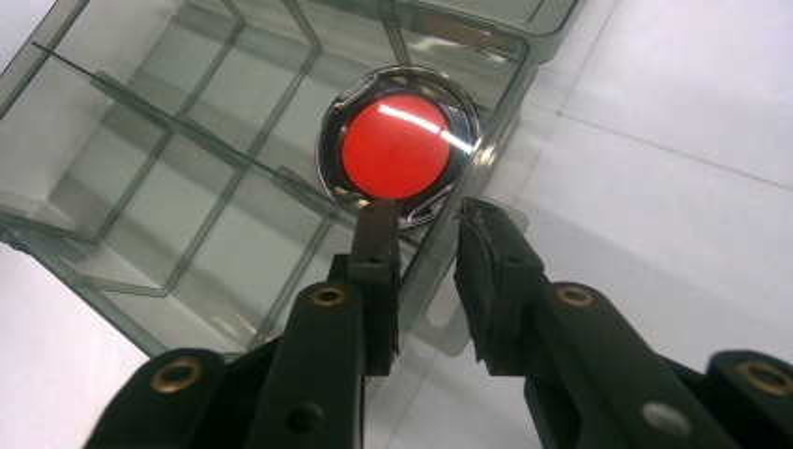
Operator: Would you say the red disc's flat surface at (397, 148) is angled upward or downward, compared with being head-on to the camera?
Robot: up
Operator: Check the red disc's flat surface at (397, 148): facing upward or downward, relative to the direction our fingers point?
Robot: up
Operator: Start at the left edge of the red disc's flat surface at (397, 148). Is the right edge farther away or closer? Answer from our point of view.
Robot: closer
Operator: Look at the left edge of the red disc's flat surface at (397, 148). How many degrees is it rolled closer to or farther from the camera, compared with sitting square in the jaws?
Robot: 14 degrees farther
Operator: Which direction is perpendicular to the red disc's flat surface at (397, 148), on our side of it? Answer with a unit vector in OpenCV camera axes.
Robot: (-0.24, -0.20, -0.95)
